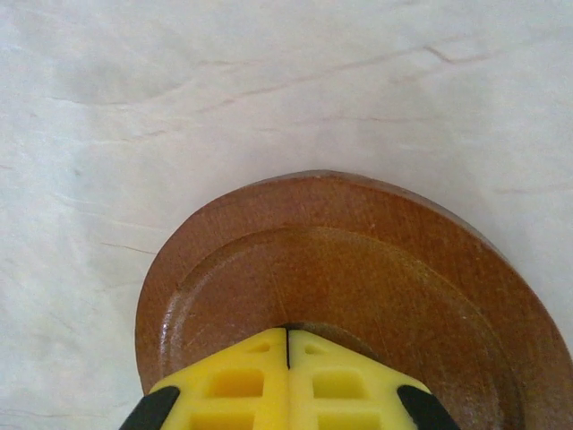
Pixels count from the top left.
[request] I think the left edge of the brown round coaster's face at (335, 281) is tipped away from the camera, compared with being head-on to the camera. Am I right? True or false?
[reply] true
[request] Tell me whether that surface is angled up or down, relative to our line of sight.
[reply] down
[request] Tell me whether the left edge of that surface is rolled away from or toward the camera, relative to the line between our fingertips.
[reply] away from the camera
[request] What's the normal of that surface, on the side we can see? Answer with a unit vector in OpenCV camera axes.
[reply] [-0.29, 0.29, -0.91]
